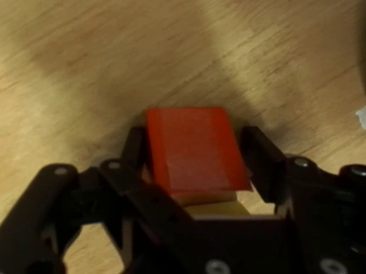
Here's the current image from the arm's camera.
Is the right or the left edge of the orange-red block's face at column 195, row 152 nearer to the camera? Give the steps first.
Normal (right, down, forward): x=0.17, y=-0.53, z=-0.83
Result: The left edge.

